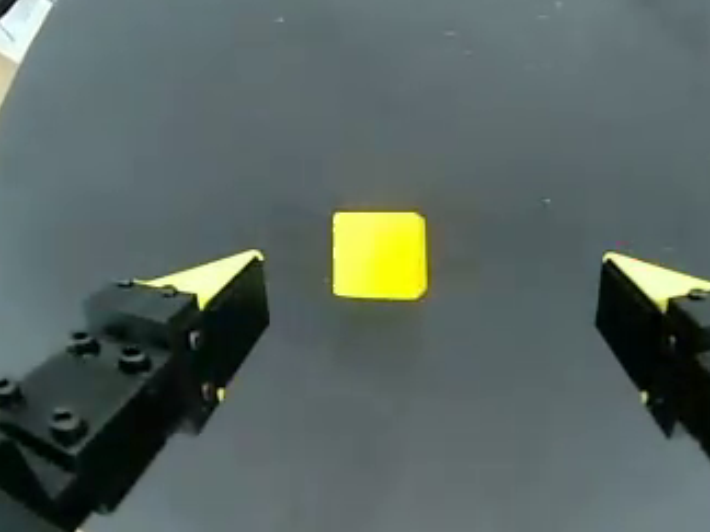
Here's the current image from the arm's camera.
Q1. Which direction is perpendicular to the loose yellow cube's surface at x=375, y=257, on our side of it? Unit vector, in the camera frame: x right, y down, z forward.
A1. (-0.15, -0.04, -0.99)

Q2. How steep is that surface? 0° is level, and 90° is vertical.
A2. 6°

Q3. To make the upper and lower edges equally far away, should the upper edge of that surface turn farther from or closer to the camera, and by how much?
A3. turn it closer to the camera by 4°

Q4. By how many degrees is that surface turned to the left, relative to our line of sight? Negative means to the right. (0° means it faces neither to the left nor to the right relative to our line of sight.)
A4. 6

